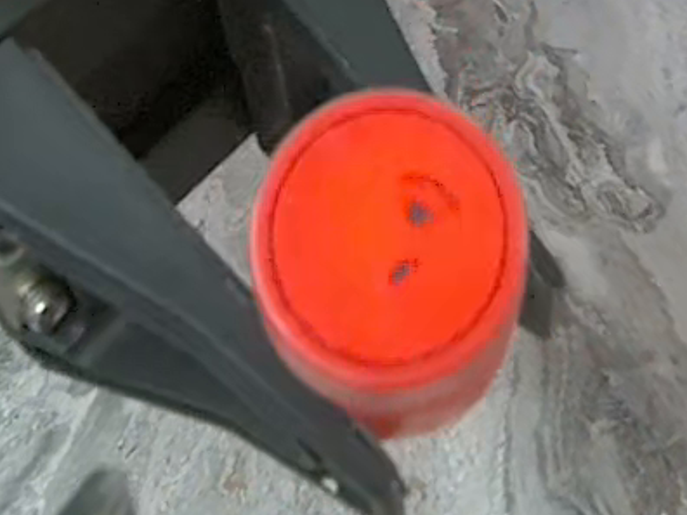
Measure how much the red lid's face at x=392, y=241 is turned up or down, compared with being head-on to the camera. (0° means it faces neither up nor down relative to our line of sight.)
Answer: 17 deg up
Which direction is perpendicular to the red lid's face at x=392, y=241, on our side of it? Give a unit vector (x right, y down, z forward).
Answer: (-0.01, -0.29, -0.96)
